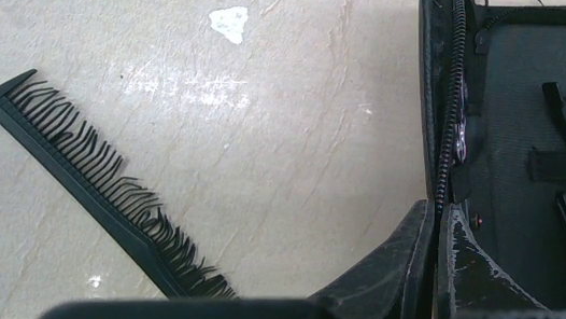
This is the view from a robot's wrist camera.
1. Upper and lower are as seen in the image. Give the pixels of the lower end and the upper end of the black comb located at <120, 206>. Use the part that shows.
<217, 310> and <2, 82>
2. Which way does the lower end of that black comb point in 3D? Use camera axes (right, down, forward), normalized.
[0.62, 0.78, -0.03]
